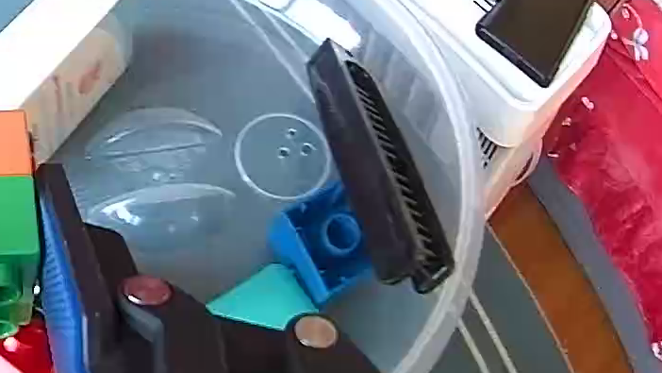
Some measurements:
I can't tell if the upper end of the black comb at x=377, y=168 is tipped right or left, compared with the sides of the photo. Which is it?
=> Left.
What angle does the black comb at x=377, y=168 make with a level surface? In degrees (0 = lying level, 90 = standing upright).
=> 7 degrees.
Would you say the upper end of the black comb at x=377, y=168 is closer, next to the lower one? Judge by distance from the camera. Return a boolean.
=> False
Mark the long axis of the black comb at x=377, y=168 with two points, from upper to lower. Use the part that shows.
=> x=320, y=44 and x=421, y=295
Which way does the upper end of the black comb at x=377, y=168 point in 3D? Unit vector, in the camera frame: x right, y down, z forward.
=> [-0.30, -0.78, 0.55]
